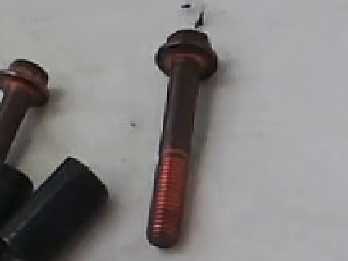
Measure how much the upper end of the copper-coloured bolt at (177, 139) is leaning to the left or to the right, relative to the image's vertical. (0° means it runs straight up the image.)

8° right

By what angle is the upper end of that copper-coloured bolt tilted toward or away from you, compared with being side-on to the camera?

37° away

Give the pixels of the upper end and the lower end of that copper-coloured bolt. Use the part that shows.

(192, 29) and (162, 247)

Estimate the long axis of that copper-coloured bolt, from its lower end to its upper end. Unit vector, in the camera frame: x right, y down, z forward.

[0.11, -0.79, 0.60]

